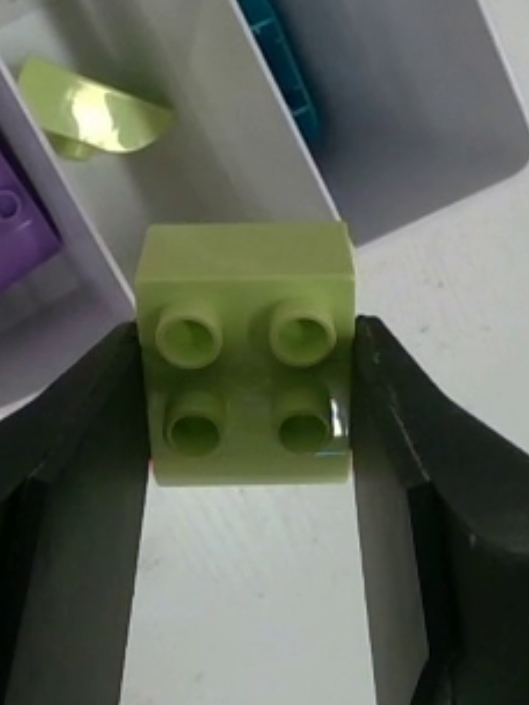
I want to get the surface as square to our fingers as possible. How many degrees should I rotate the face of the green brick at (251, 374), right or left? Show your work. Normal (right, down, forward): (0.00, 0.51, -0.86)
Fingers: (0.01, -0.85, 0.53)
Result: Turn it left by 2 degrees
